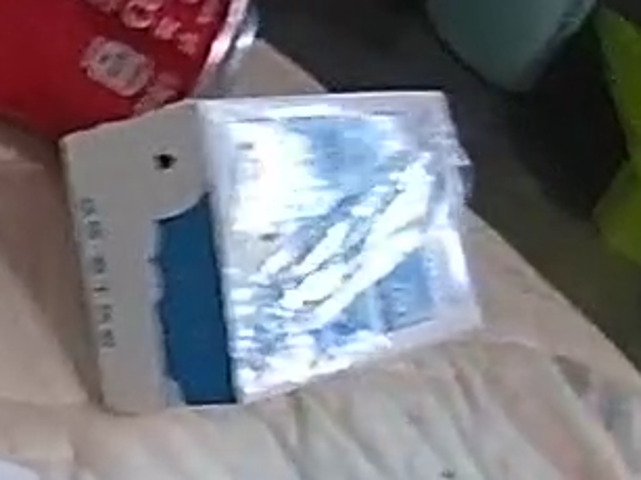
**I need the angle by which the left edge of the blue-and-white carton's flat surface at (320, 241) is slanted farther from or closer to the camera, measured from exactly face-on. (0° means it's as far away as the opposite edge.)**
54 degrees closer to the camera

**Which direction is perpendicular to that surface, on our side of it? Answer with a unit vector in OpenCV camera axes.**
x=0.80, y=-0.09, z=-0.59

